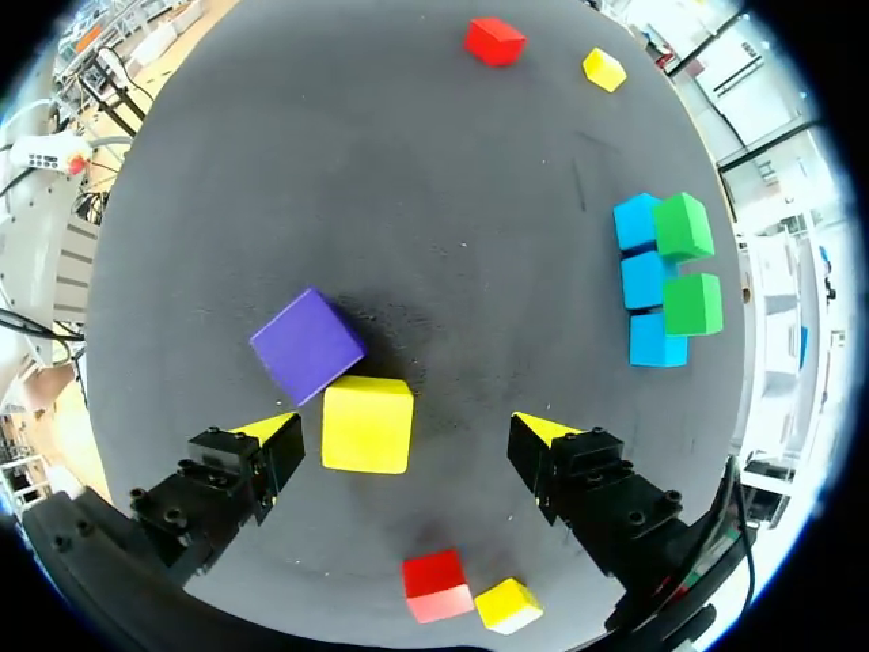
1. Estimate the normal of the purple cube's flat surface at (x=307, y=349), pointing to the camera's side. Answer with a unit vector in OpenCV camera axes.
(0.17, -0.04, -0.98)
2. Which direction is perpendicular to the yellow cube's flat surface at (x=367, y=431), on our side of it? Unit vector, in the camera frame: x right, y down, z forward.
(0.17, -0.03, -0.99)
